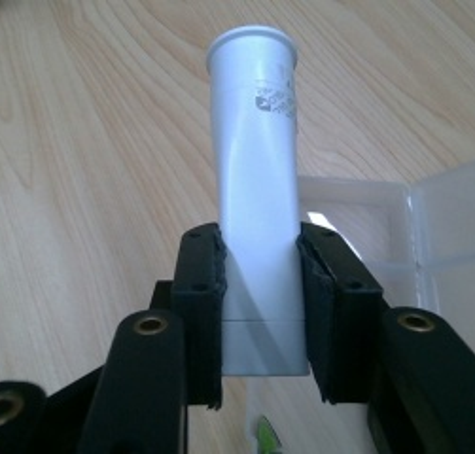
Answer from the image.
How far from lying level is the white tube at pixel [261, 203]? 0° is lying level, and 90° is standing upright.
15°
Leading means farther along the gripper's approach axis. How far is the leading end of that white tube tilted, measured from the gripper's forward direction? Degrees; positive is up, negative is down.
63
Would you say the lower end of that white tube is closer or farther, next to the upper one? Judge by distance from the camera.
closer
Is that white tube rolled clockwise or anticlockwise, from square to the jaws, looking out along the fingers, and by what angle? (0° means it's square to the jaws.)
anticlockwise by 1°
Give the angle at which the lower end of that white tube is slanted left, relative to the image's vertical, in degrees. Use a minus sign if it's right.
-2
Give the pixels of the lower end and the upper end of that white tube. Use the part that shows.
[266, 373] and [255, 26]
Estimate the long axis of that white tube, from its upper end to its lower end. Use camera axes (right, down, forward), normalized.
[0.02, 0.99, -0.16]
